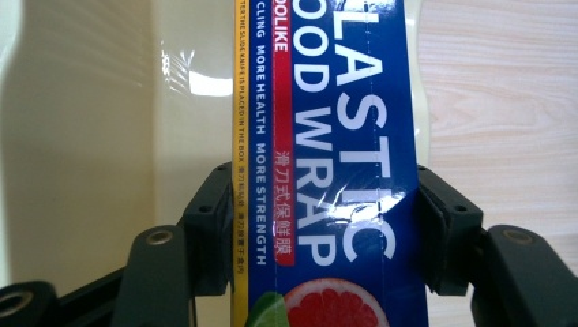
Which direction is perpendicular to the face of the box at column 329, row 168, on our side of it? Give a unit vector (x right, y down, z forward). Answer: x=0.07, y=-0.16, z=-0.99
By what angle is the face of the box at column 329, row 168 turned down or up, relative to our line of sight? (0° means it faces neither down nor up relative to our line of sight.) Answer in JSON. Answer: {"direction": "up", "degrees": 8}
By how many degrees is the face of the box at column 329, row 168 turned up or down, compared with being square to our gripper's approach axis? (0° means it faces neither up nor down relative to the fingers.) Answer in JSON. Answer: {"direction": "up", "degrees": 28}
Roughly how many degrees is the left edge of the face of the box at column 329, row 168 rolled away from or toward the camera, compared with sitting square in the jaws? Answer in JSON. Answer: {"direction": "toward", "degrees": 4}
